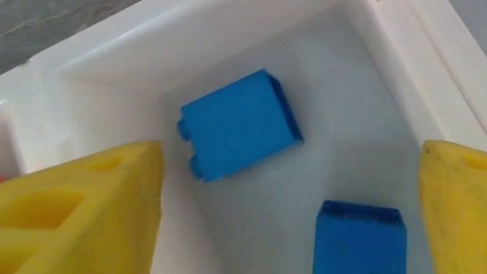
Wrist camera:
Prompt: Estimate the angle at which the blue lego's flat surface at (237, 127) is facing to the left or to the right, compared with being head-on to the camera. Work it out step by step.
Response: Normal (right, down, forward): [-0.26, -0.01, -0.97]
Result: Left by 16°.

